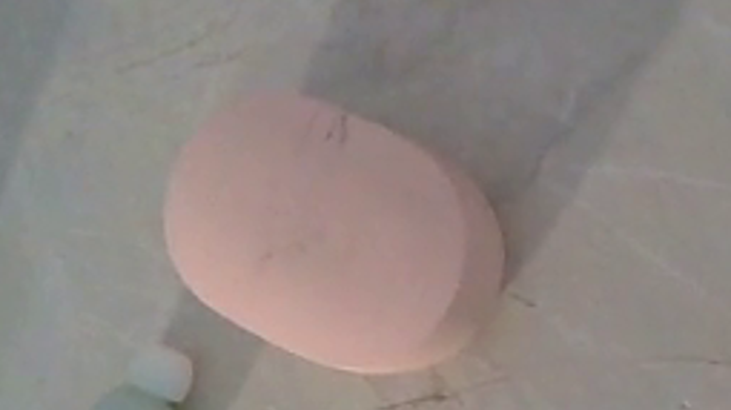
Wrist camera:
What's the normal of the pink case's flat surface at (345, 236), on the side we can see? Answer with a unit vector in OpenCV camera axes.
[-0.43, -0.18, -0.89]
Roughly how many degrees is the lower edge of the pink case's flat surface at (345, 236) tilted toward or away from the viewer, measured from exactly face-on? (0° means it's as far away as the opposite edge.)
10° toward
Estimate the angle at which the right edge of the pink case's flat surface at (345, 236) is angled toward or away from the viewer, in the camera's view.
27° toward
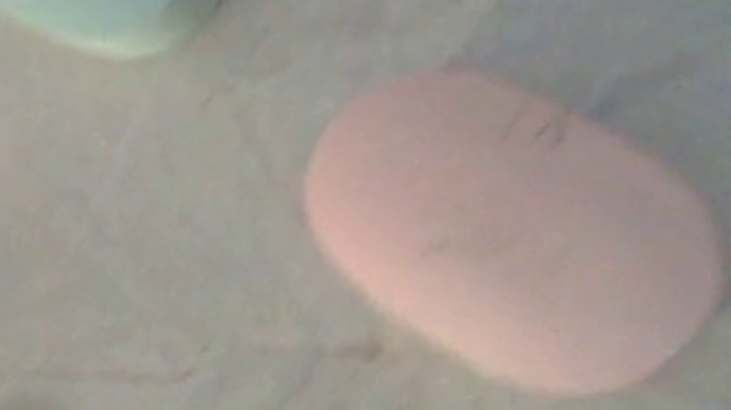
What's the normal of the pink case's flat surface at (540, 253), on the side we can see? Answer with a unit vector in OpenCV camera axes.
[-0.07, -0.17, -0.98]
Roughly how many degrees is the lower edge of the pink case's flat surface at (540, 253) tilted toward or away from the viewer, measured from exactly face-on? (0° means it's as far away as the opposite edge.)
8° toward
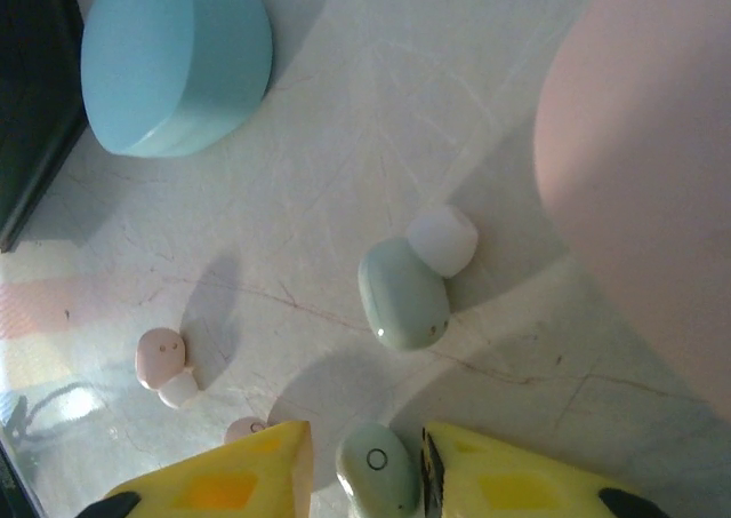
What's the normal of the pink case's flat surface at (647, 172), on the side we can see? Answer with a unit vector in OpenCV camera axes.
[-0.62, 0.10, -0.78]
